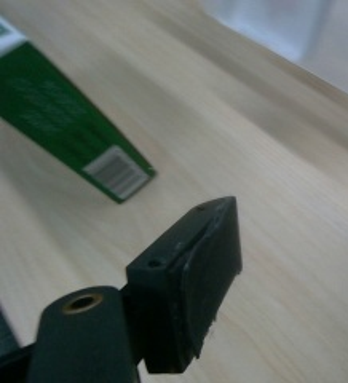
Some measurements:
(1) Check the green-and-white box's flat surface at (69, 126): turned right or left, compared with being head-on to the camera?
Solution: Right
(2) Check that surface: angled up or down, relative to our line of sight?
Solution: Down
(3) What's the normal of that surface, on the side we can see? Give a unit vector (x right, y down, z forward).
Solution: (0.51, 0.48, -0.71)
